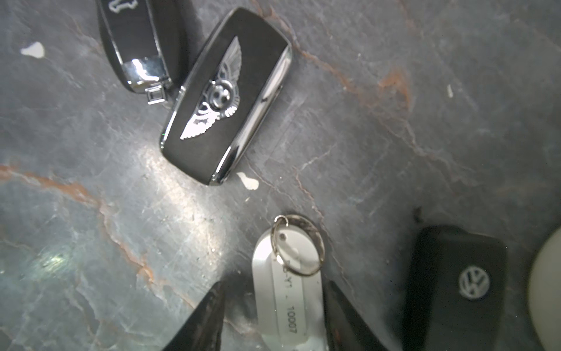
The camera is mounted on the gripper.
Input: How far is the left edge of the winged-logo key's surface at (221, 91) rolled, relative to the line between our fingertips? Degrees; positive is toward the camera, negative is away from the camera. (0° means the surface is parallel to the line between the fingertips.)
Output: 1
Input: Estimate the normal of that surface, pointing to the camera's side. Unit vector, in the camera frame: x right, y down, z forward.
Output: [0.04, 0.09, -1.00]
